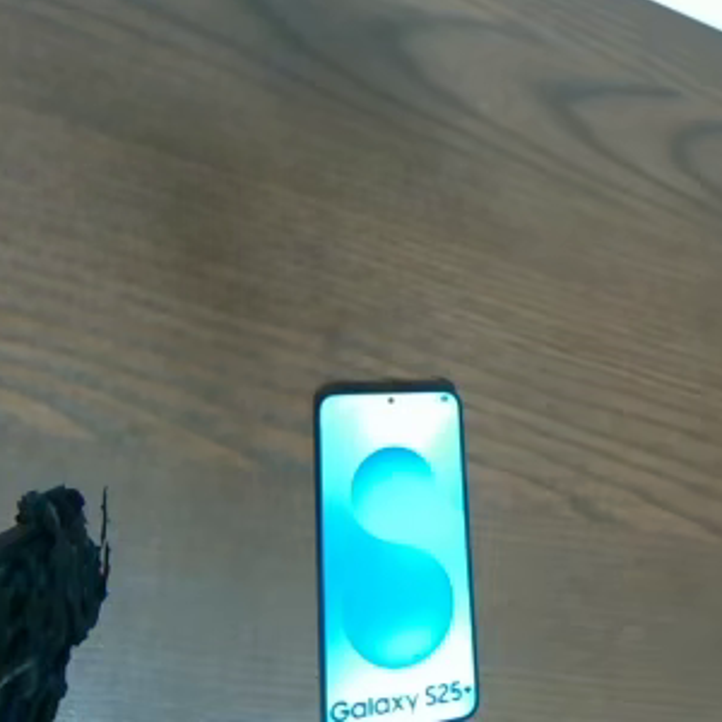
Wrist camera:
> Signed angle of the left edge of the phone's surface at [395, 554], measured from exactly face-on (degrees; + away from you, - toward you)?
-15
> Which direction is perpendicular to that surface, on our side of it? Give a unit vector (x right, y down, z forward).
x=0.22, y=-0.14, z=-0.97
